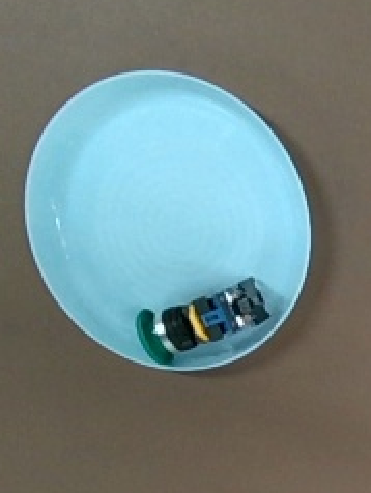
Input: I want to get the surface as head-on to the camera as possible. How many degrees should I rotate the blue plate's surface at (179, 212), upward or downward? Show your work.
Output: Normal (right, down, forward): [-0.35, 0.05, -0.93]
Result: turn it up by 1°
